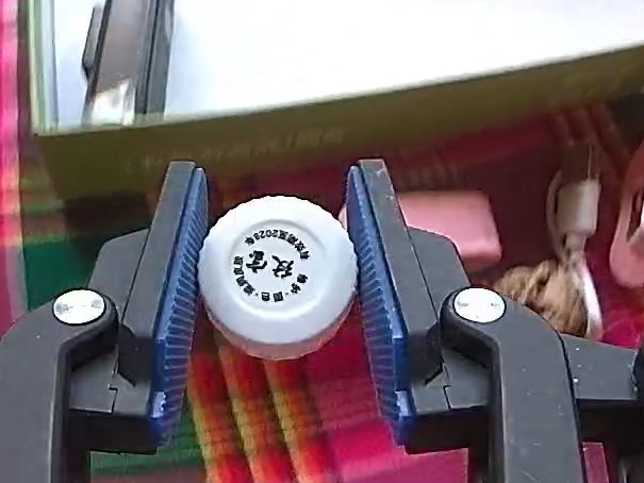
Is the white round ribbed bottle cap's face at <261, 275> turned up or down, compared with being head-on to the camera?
up
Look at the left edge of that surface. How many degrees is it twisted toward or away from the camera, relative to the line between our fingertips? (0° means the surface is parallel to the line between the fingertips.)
toward by 3°
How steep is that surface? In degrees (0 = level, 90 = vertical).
5°
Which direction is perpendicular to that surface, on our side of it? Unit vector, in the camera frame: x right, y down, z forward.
x=0.12, y=-0.29, z=-0.95
